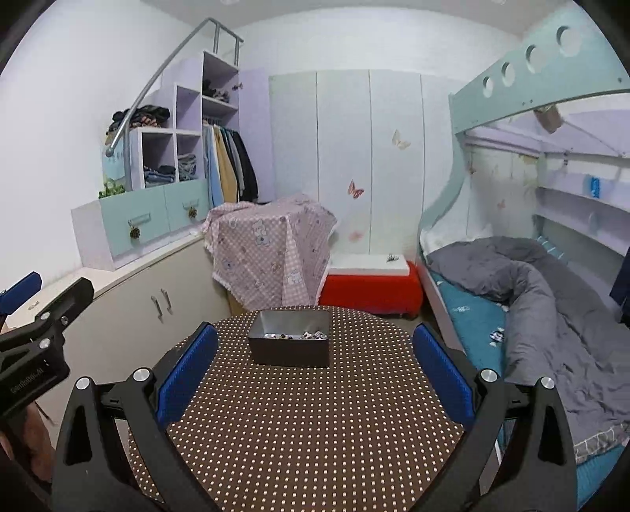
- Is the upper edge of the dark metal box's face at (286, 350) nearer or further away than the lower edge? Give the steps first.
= Normal (right, down, forward): [-0.09, 0.33, -0.94]
Result: Nearer.
